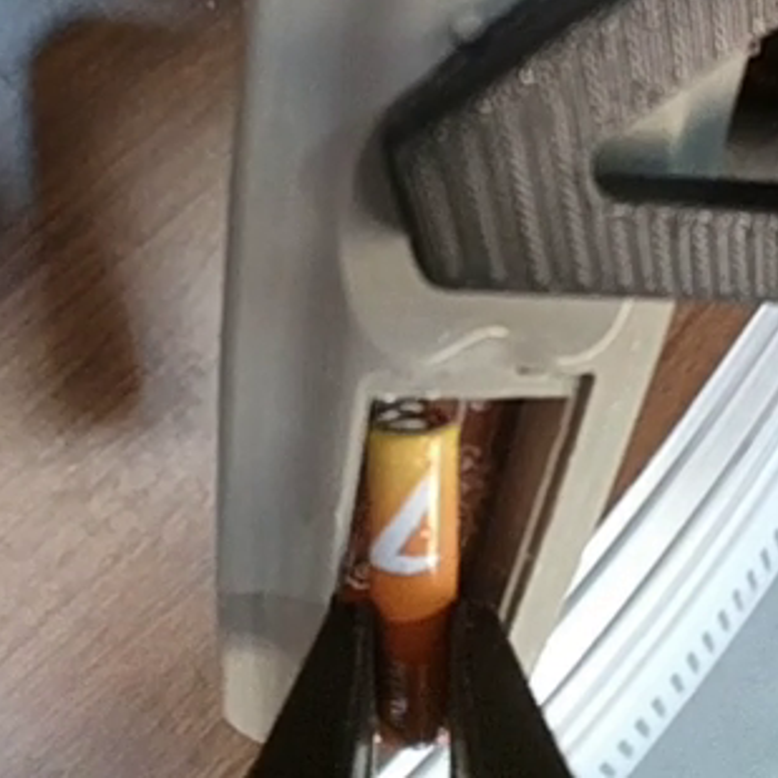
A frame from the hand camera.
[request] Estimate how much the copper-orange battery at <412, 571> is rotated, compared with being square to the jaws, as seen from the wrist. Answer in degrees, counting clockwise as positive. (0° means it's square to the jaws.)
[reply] -1
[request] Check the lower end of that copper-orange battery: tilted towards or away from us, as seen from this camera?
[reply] away
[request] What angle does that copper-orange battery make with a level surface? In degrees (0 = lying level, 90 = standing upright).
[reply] 2 deg
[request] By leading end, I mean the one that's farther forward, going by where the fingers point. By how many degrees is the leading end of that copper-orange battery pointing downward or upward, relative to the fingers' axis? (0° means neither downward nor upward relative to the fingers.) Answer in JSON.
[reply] {"direction": "up", "degrees": 74}
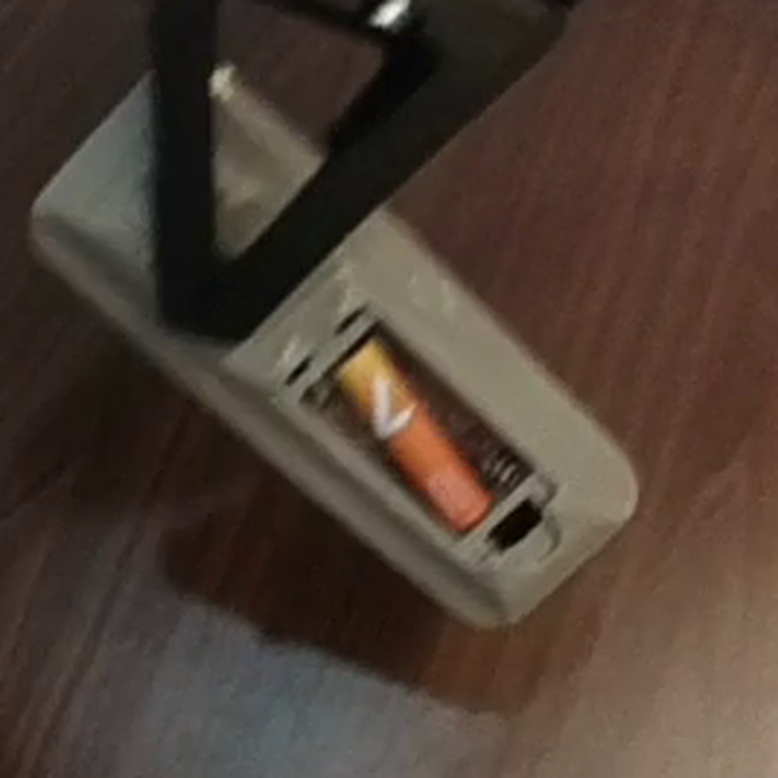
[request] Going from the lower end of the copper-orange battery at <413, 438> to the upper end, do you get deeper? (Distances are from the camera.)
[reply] nope
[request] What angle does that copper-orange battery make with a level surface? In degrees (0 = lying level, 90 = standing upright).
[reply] 41 deg
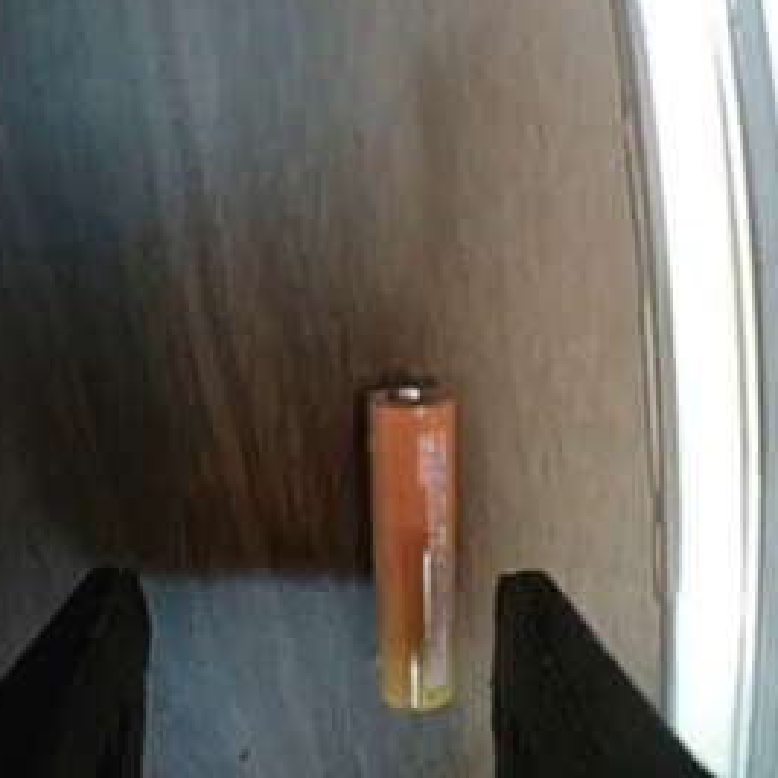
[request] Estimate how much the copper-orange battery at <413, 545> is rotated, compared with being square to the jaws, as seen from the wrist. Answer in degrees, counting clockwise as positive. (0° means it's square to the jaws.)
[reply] -3
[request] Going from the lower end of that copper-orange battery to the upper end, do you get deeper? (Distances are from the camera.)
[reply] nope
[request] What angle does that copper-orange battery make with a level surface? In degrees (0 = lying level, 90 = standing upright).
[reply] 0 deg
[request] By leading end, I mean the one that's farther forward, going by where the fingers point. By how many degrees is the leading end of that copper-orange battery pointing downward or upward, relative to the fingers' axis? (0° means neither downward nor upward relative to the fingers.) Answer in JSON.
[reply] {"direction": "up", "degrees": 66}
